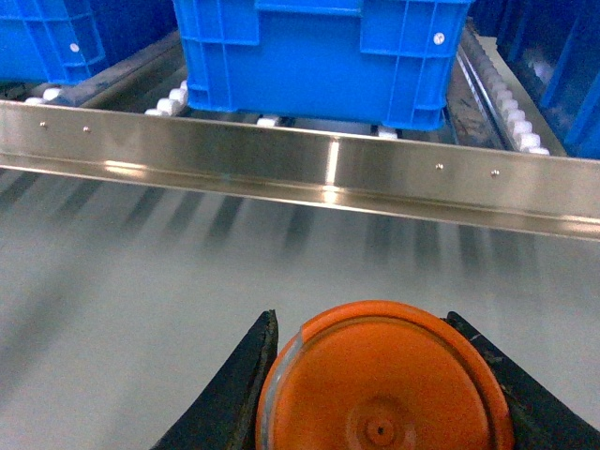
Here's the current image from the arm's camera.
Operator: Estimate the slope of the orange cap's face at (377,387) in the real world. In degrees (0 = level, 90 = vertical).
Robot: 17°
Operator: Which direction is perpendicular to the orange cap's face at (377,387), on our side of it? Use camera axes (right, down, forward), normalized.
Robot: x=-0.06, y=-0.42, z=-0.91
